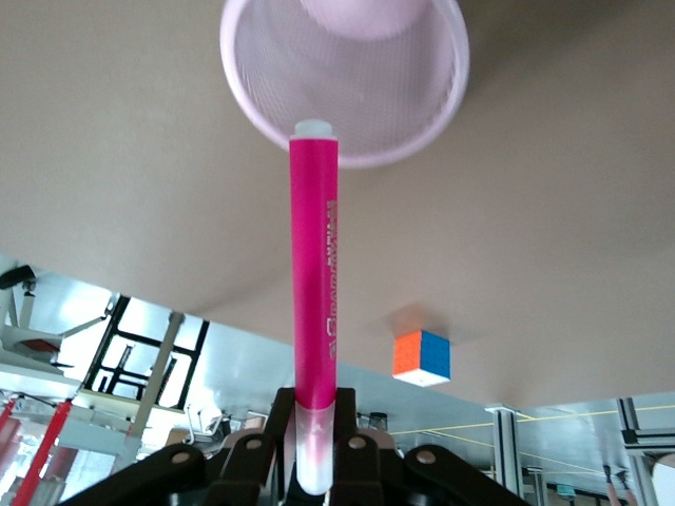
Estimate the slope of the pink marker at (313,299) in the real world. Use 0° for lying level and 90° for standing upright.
42 deg
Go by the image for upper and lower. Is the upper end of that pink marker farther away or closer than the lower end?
Closer
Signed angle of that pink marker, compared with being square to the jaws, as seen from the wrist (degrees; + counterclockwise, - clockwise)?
-2
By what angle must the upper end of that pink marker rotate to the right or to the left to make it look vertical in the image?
0 deg
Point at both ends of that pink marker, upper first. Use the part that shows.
(313,120) and (314,494)
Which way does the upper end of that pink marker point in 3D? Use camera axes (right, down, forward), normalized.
[0.02, -0.96, -0.29]
